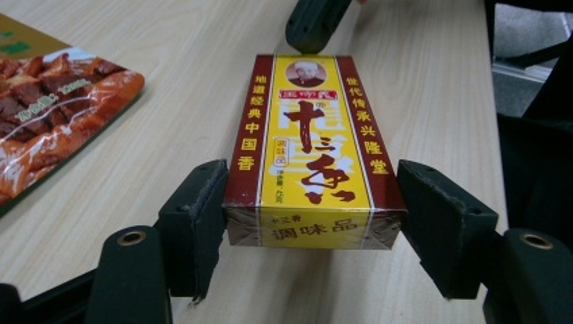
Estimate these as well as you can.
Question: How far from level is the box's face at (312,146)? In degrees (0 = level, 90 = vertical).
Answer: 15 degrees

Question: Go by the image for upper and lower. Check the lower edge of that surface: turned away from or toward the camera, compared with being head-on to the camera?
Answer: Toward the camera

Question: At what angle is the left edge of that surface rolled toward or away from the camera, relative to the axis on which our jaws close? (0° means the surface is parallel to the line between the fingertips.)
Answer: 0 degrees

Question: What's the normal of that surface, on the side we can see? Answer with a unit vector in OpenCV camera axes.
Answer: [0.00, -0.73, -0.69]

